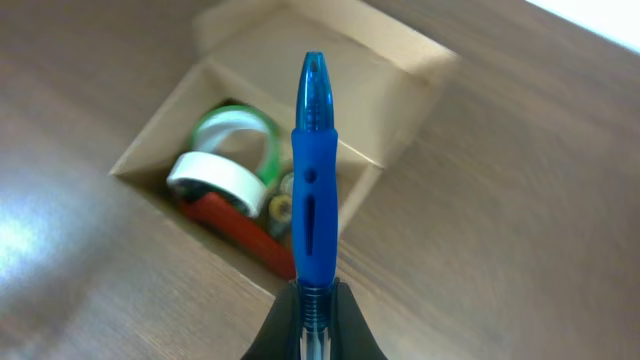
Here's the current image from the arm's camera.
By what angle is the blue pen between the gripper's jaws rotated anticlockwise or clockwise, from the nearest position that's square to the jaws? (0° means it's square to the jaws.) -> anticlockwise by 1 degree
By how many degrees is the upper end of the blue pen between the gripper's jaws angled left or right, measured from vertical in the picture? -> 0 degrees
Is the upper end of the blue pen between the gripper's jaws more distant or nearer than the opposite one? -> nearer
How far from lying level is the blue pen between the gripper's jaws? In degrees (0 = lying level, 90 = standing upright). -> 18 degrees
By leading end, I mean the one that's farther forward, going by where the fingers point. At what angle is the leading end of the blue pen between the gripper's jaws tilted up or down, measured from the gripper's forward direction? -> up by 70 degrees
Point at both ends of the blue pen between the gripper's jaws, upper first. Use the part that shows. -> [314, 52] and [316, 359]
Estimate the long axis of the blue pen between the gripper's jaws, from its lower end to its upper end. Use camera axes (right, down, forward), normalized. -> (-0.01, -1.00, -0.08)
